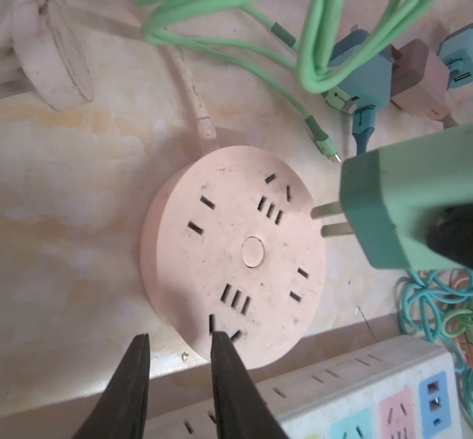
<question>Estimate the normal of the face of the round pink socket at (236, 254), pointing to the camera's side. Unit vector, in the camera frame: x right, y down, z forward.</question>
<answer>(0.58, -0.06, -0.81)</answer>
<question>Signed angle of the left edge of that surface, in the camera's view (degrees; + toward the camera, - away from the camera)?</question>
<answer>36</answer>
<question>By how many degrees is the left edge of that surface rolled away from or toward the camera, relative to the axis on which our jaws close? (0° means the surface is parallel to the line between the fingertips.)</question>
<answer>22 deg toward</answer>
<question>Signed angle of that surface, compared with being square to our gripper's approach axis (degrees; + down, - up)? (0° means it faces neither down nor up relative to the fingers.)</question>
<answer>-32</answer>
